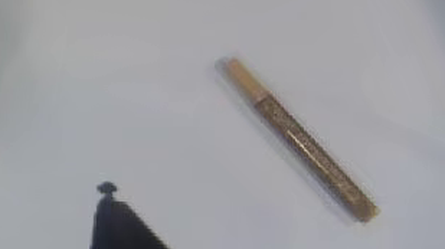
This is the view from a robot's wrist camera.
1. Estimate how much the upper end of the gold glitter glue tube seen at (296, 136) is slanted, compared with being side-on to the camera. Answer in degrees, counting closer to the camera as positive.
6
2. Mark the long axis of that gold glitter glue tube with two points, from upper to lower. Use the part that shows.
(228, 60) and (370, 219)
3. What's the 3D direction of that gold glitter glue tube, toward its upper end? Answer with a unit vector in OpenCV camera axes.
[-0.63, -0.77, -0.04]
